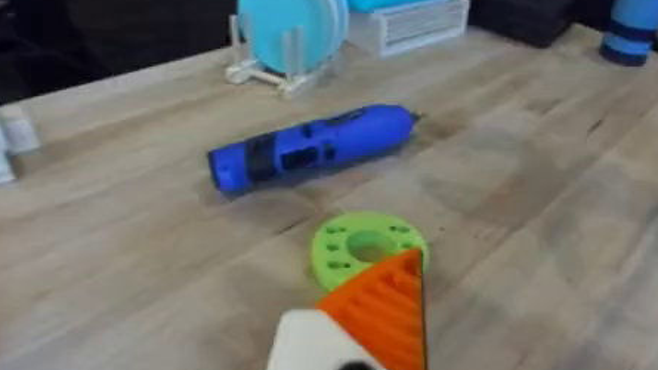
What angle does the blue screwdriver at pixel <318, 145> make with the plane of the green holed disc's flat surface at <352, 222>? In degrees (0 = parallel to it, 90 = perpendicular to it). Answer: 2°.
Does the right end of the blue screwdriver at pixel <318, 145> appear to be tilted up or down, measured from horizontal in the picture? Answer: Up.
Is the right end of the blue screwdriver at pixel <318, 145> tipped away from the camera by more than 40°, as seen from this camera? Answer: Nope.
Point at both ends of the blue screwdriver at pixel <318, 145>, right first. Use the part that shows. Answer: <419, 117> and <210, 173>
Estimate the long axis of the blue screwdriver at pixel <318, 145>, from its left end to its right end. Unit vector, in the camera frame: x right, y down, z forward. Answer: x=0.88, y=-0.29, z=0.37
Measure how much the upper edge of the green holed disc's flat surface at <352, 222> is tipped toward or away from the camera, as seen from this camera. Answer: 49° away.
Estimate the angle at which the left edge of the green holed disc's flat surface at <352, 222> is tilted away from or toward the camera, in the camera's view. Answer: 4° toward.
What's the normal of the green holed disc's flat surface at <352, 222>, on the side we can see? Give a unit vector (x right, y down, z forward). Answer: x=0.02, y=-0.80, z=-0.60
